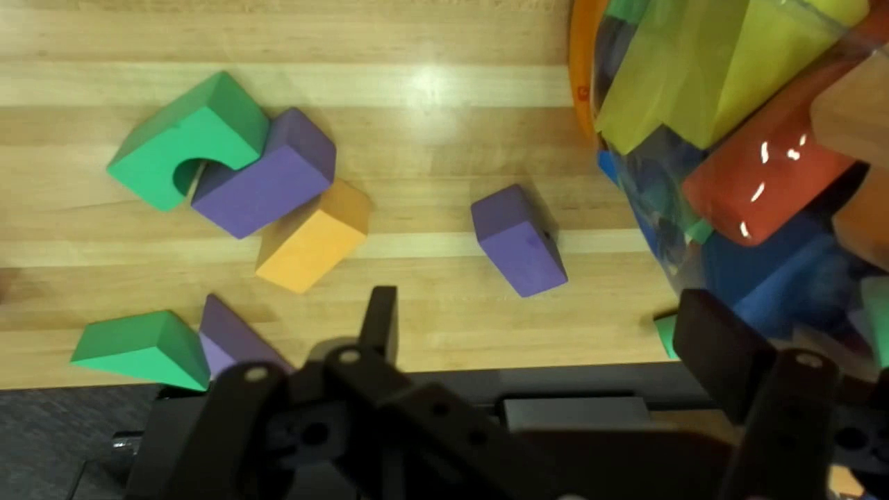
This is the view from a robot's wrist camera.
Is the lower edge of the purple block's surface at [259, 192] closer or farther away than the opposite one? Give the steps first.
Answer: Normal (right, down, forward): (0.08, 0.71, -0.70)
Result: farther away
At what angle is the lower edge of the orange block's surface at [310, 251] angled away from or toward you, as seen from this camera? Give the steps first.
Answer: Normal (right, down, forward): (0.11, 0.74, -0.67)
Result: 48 deg away
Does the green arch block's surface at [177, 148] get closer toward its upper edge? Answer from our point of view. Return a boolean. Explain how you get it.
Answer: Normal (right, down, forward): (0.09, 0.74, -0.67)
Result: true
